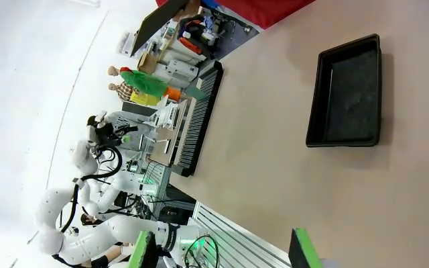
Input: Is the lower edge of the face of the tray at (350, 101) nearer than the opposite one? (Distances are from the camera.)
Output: Yes
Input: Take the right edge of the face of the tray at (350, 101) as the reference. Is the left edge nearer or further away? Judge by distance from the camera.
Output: Further away
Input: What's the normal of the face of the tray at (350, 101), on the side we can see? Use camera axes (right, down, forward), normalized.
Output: x=-0.88, y=-0.32, z=-0.36
